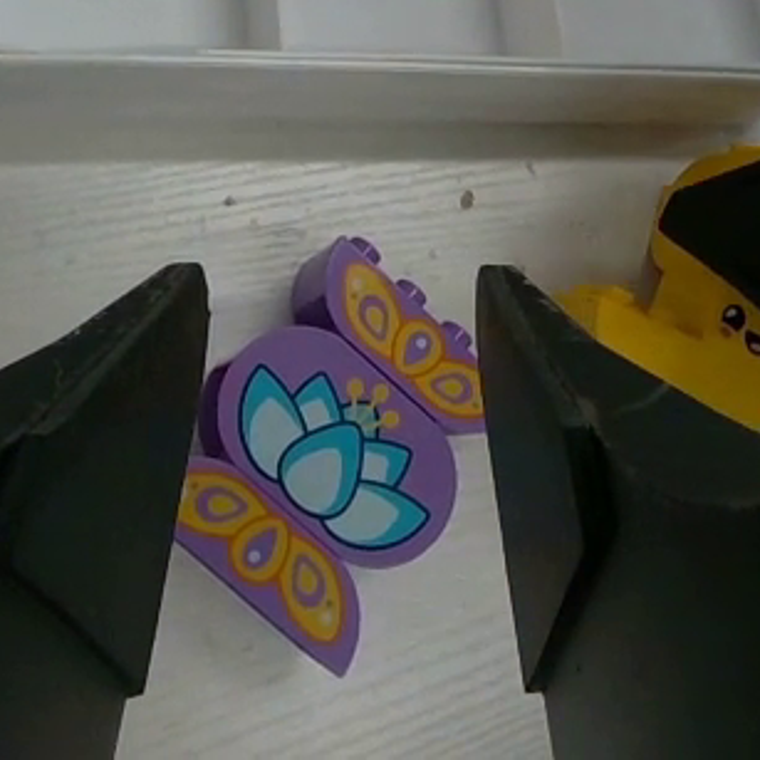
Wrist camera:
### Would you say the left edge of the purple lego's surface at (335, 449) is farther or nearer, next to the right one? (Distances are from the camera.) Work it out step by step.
Normal (right, down, forward): [0.33, -0.10, -0.94]
Result: nearer

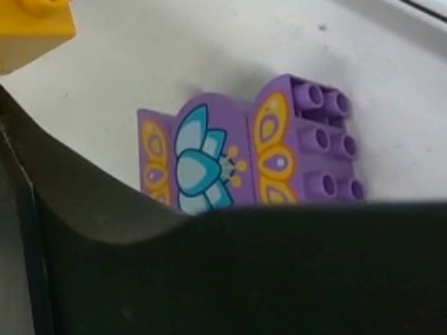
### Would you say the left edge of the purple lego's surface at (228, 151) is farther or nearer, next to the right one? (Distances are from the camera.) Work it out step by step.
Normal (right, down, forward): [-0.64, -0.12, -0.76]
Result: farther

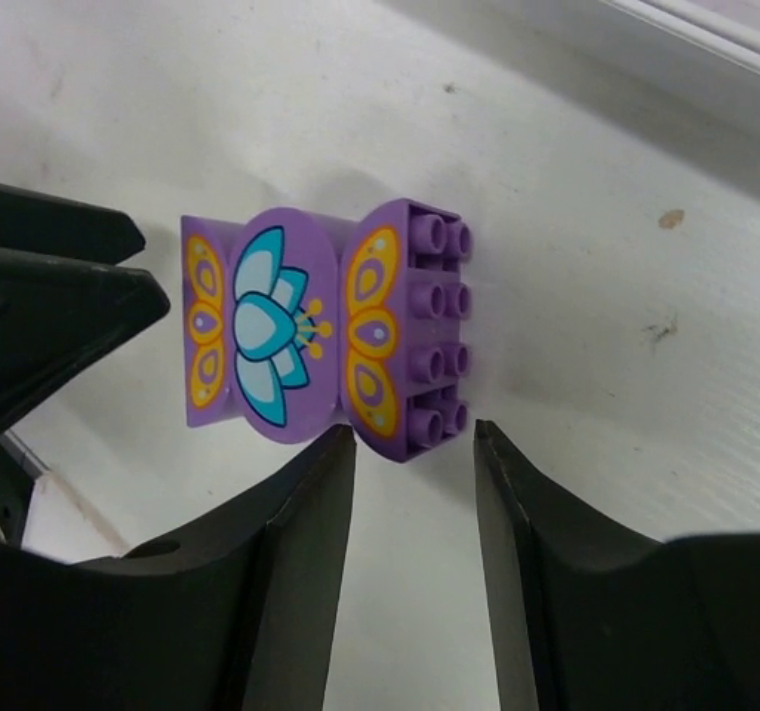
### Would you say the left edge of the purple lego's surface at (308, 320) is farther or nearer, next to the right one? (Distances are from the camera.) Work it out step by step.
Normal (right, down, forward): [-0.55, 0.06, -0.83]
Result: farther

